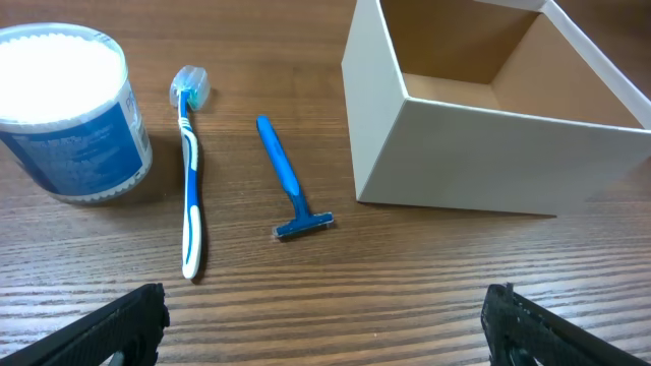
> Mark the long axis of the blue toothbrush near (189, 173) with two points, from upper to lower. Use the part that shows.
(185, 65) and (195, 277)
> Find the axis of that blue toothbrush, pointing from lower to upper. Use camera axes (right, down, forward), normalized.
(-0.25, -0.82, 0.52)
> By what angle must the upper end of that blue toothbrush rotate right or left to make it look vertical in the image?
Turn it 3 degrees right.
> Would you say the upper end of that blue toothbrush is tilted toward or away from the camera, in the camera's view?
Away.
